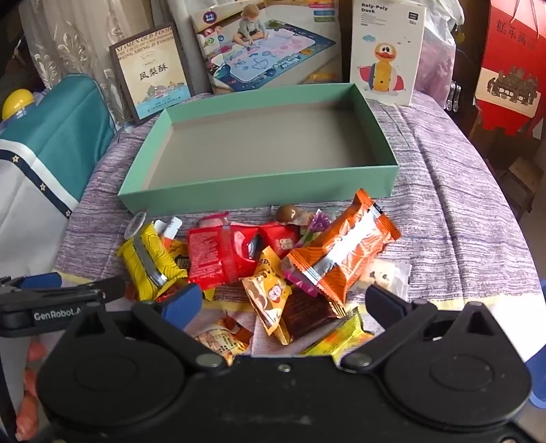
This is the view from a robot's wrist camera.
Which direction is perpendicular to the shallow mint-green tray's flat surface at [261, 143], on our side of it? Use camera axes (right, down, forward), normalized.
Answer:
(-0.13, -0.56, -0.82)
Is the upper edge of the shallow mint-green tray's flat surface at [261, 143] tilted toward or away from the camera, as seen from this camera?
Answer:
Away.
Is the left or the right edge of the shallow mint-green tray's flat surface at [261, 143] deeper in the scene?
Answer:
Left.
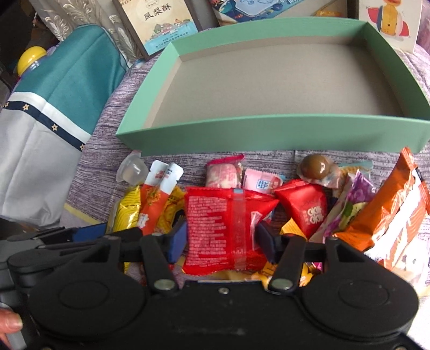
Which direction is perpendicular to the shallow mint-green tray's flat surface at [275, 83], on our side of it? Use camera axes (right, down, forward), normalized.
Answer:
(-0.35, -0.41, -0.84)
